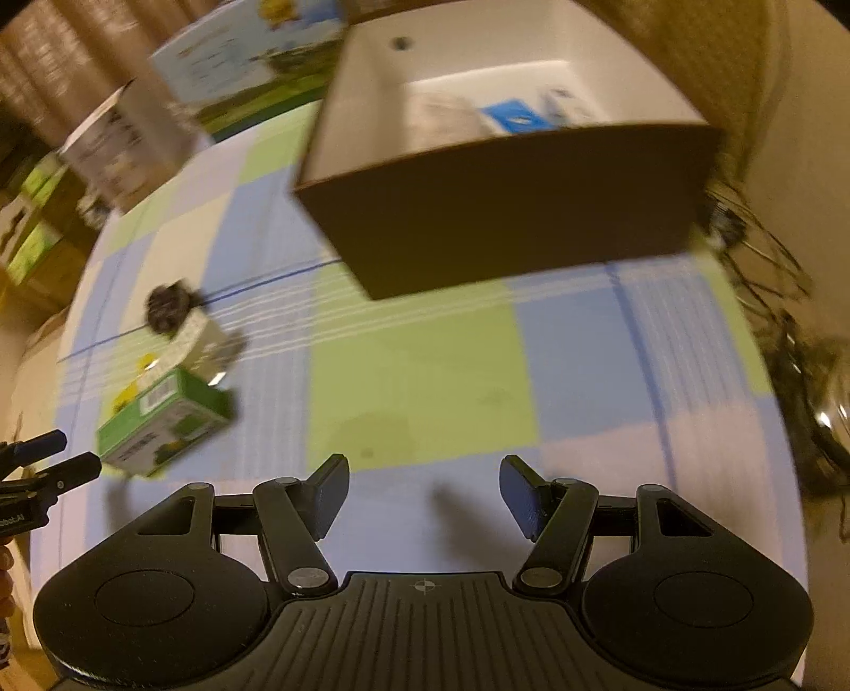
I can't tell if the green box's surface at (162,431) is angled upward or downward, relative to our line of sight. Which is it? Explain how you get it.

Normal (right, down, forward): (0.43, 0.71, -0.56)
Result: downward

